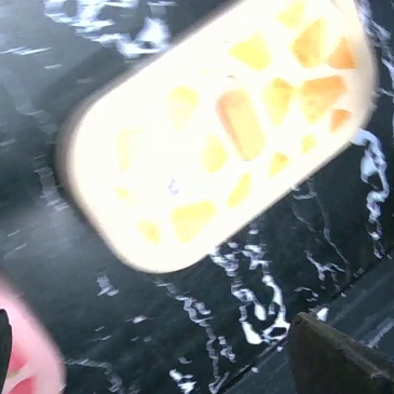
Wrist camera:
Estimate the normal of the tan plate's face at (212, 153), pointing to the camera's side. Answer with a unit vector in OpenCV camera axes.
[0.46, 0.18, -0.87]
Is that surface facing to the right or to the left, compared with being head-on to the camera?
To the right
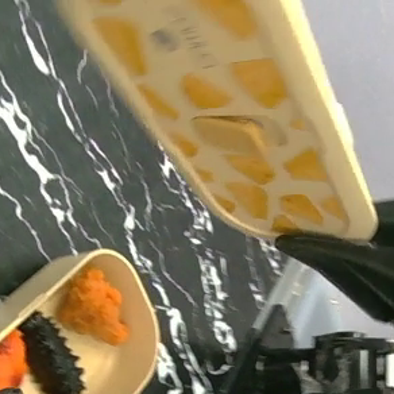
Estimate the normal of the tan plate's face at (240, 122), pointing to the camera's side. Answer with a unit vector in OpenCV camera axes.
[-0.40, 0.79, -0.47]
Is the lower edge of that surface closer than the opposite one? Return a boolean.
False
